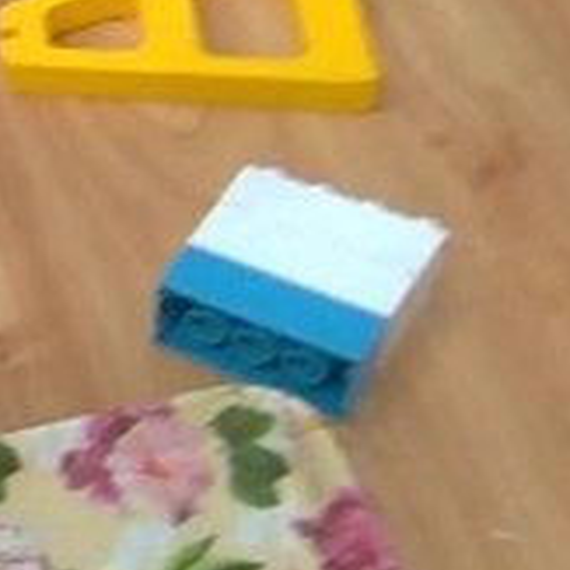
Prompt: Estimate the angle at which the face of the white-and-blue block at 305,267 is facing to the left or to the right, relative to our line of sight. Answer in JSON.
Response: {"direction": "right", "degrees": 6}

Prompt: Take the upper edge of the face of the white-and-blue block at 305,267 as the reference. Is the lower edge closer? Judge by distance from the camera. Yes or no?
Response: yes

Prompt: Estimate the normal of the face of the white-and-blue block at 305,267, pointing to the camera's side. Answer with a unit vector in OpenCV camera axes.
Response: [0.08, -0.65, -0.76]

